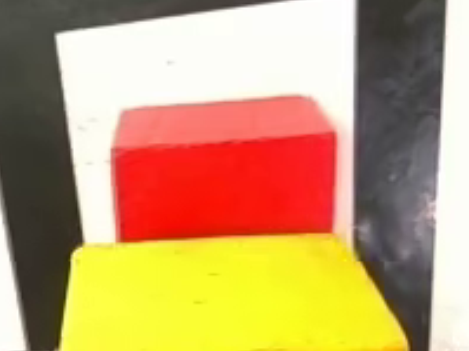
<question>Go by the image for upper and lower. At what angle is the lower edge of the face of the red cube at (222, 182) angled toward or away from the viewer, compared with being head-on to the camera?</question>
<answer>away from the viewer by 12°</answer>
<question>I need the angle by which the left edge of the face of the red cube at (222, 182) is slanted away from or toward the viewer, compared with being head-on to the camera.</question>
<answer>toward the viewer by 4°</answer>
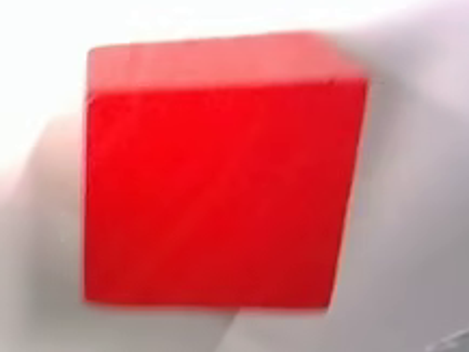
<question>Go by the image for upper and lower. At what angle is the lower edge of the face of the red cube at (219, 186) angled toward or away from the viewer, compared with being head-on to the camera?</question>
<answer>away from the viewer by 19°</answer>
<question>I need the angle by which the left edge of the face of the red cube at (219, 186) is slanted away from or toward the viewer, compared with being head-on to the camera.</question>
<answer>toward the viewer by 7°</answer>
